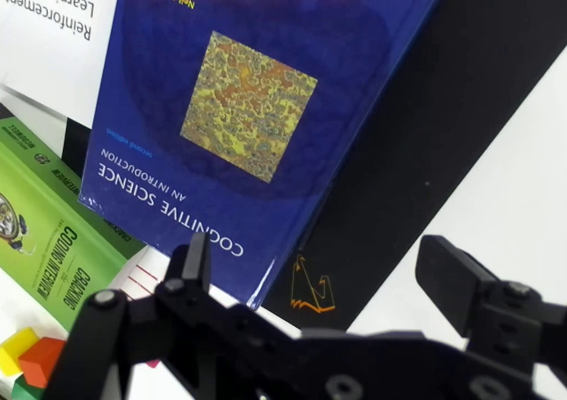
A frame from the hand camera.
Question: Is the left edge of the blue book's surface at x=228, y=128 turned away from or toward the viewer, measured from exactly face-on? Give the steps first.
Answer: Normal (right, down, forward): [-0.26, 0.34, -0.90]
Result: Away

